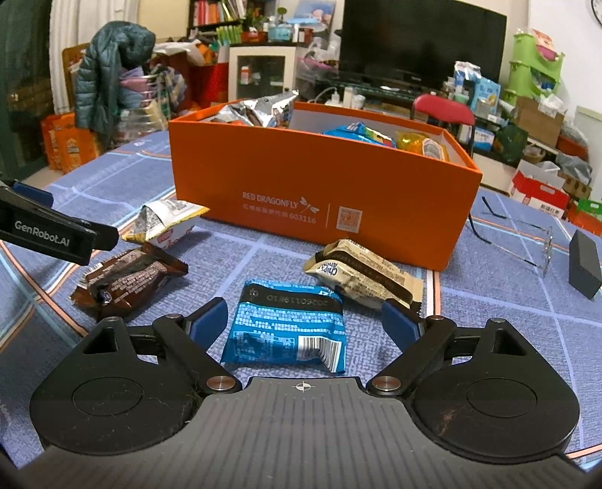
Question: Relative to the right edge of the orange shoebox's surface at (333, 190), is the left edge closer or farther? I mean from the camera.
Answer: Farther.

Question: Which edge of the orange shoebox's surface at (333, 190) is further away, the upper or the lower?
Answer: Lower.

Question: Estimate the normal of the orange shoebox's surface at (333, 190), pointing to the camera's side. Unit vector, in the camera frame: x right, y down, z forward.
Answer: x=-0.27, y=0.58, z=-0.77

